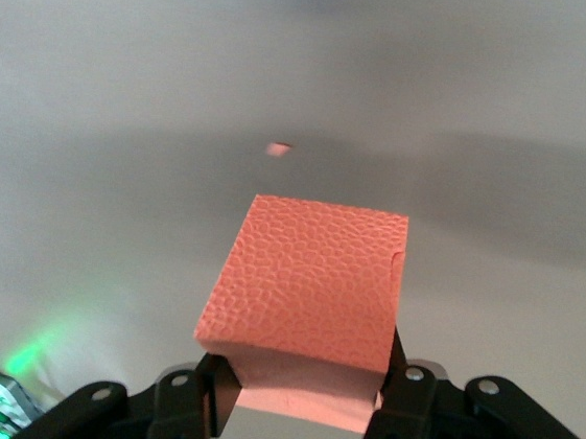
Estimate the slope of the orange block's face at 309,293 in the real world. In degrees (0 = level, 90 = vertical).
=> 80 degrees
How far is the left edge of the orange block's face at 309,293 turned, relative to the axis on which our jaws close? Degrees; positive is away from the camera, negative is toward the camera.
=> 1
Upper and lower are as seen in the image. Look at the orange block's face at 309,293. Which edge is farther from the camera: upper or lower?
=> Upper
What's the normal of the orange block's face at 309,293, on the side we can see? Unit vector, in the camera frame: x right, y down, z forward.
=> (-0.10, -0.67, -0.74)
